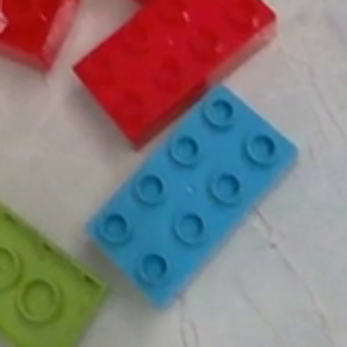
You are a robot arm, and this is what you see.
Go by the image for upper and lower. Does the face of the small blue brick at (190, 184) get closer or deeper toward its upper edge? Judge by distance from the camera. Deeper.
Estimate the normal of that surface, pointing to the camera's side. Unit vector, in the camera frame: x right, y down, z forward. (-0.08, -0.20, -0.98)
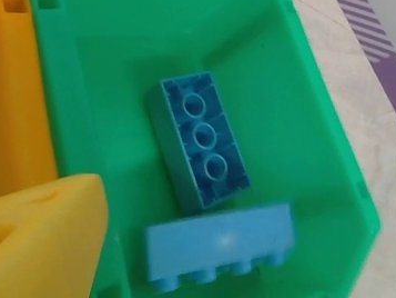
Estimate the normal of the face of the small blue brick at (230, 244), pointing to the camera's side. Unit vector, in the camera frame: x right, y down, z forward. (0.38, -0.07, -0.92)
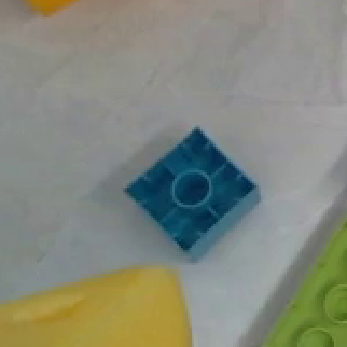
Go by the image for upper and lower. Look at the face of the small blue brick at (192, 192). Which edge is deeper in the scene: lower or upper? The upper edge.
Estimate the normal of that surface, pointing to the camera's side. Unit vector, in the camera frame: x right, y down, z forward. (-0.04, -0.17, -0.98)
